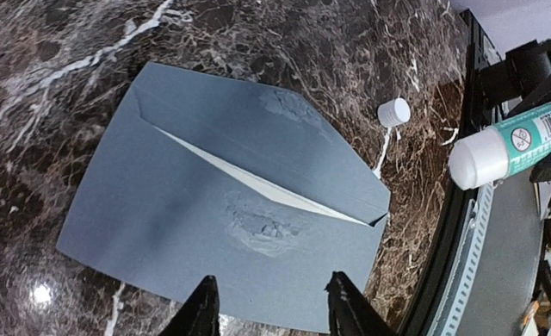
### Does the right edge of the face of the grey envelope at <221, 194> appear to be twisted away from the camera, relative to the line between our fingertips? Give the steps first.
Normal (right, down, forward): (0.44, -0.12, -0.89)
Line between the fingertips: (1.00, -0.02, 0.01)
Result: yes

